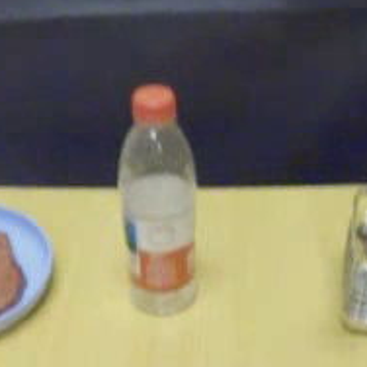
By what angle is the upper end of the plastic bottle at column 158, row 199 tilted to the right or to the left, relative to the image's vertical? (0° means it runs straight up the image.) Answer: 2 degrees left
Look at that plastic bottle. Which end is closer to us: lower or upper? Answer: upper
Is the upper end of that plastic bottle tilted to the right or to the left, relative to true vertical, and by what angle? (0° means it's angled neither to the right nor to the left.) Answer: 4 degrees right
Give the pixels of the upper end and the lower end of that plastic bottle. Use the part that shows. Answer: column 155, row 84 and column 161, row 313
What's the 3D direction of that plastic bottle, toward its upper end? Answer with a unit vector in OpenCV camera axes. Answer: (0.00, -0.88, -0.47)
